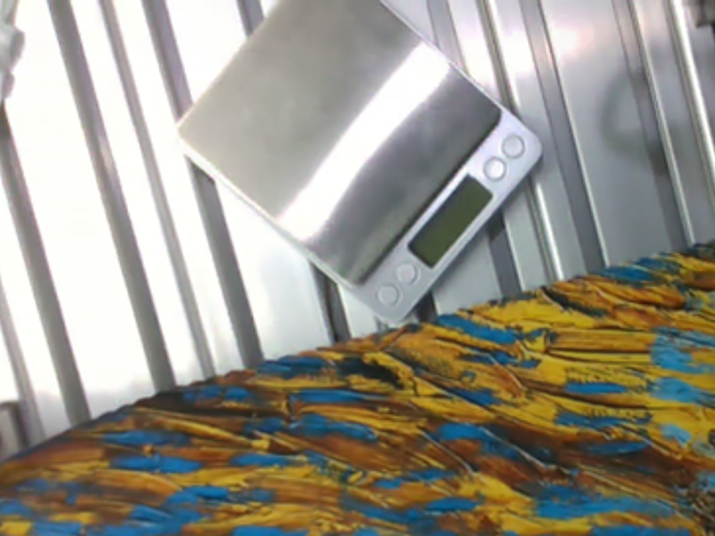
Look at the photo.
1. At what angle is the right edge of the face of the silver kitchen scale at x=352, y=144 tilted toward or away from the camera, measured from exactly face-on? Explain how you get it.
Normal (right, down, forward): x=-0.13, y=-0.01, z=-0.99
Result: toward by 8°
